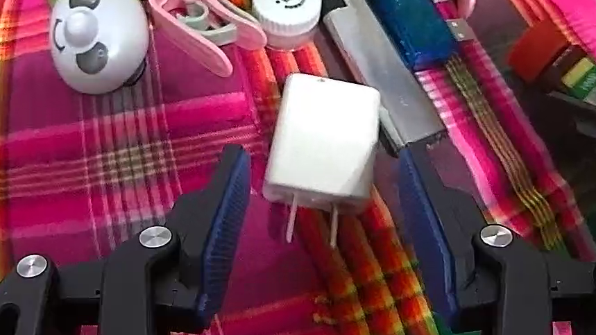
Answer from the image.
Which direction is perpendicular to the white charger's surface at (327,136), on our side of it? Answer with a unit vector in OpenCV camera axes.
[0.08, -0.26, -0.96]
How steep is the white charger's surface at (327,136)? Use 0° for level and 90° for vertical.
7°
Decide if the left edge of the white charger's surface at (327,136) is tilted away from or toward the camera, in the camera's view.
toward
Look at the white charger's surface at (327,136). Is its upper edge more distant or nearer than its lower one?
more distant
